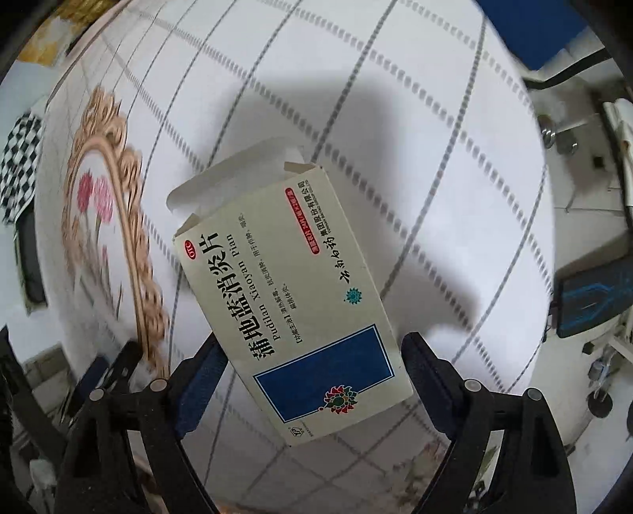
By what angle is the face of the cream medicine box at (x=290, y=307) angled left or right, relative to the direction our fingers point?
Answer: 3 degrees right
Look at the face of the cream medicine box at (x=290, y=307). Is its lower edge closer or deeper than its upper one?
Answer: deeper
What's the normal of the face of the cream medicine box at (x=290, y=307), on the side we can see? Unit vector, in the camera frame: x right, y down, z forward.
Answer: (0.07, 0.11, -0.99)
